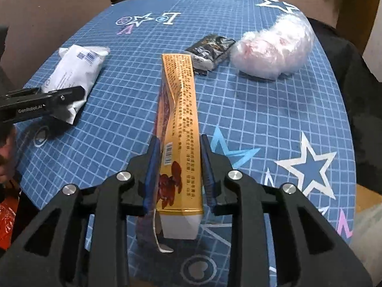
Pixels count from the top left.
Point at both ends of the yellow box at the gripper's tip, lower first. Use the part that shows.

(179, 239) and (182, 54)

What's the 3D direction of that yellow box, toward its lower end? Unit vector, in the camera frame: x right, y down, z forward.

(0.01, 0.88, -0.47)

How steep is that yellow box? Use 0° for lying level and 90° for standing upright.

1°

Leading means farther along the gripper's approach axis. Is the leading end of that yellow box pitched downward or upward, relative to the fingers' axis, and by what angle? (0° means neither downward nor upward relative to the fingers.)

up by 33°

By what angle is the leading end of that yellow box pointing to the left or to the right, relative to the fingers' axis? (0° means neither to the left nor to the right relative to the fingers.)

right by 2°

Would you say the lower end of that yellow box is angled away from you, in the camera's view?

no

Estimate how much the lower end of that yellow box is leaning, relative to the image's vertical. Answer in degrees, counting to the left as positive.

1

